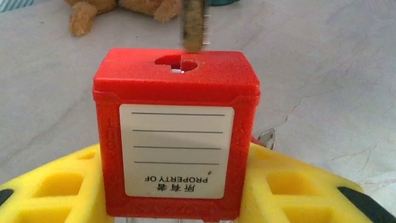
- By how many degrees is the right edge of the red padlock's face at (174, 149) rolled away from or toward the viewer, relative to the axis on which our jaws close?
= toward the viewer by 2 degrees
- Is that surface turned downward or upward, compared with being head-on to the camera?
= downward
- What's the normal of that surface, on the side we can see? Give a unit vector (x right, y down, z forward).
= x=0.05, y=0.53, z=-0.84
